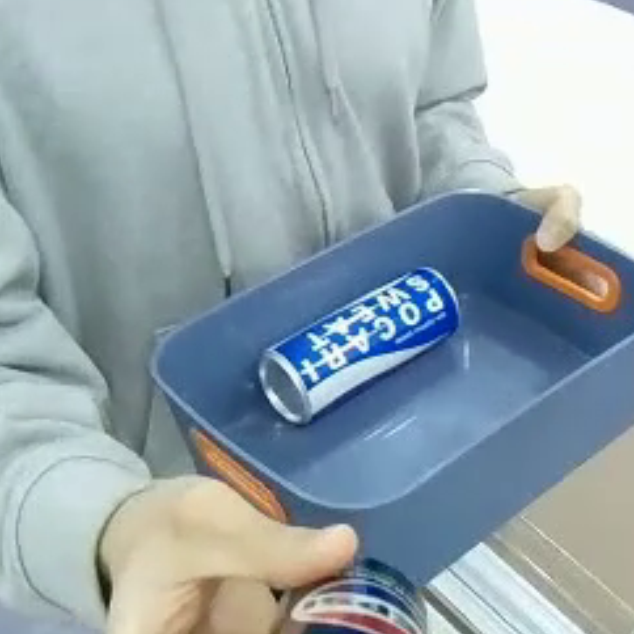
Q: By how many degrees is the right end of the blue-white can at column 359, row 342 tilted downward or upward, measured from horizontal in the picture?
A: 28° up
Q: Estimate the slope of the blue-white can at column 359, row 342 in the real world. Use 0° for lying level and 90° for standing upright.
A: 4°
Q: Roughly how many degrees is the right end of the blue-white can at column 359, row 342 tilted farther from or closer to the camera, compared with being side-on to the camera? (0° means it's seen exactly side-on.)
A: 28° farther
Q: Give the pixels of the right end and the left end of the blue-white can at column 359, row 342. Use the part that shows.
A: column 455, row 292 and column 264, row 394
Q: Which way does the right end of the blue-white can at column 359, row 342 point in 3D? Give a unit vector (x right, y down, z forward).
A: x=0.80, y=-0.41, z=0.44
